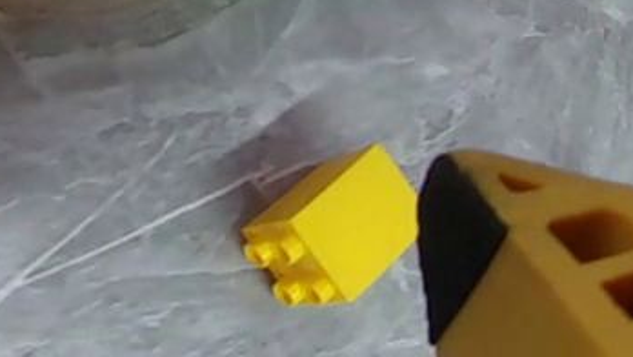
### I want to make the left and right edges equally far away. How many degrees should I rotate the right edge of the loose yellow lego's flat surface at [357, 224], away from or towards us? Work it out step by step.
Normal (right, down, forward): [0.51, -0.14, -0.85]
Result: Turn it 34° towards us

